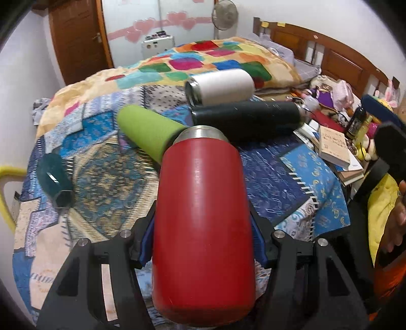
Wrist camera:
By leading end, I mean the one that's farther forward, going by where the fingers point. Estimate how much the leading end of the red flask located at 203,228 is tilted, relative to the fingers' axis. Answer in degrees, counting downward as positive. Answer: -40
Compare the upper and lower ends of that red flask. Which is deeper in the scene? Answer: Upper
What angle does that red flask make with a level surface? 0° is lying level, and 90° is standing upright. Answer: 6 degrees
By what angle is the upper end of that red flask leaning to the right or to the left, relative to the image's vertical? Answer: 1 degree left
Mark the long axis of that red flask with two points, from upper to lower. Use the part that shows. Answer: 202,126 and 204,326
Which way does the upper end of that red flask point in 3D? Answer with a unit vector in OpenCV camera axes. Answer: (-0.01, -0.83, 0.56)
